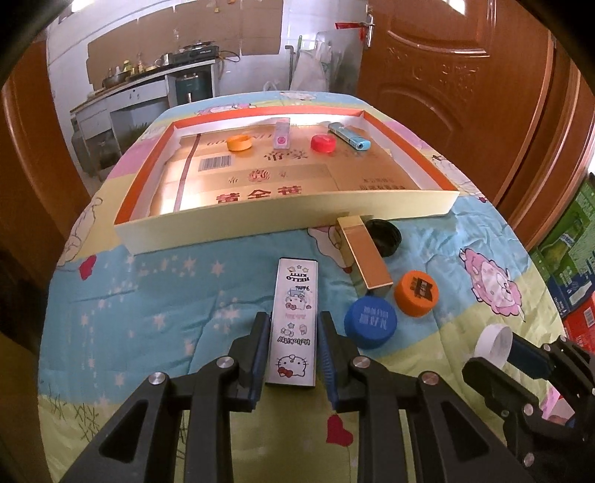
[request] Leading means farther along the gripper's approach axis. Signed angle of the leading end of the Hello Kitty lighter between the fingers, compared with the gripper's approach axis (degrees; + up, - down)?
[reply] 40
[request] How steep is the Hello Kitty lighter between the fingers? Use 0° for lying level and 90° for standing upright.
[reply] 2 degrees.
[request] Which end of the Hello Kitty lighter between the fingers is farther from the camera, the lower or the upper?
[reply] The upper end.
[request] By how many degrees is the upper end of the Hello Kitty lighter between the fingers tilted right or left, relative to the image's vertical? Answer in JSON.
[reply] {"direction": "right", "degrees": 3}
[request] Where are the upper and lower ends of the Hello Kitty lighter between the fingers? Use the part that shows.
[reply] column 295, row 258 and column 289, row 386
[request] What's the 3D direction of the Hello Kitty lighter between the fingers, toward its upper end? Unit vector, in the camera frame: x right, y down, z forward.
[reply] x=0.04, y=-0.78, z=0.63
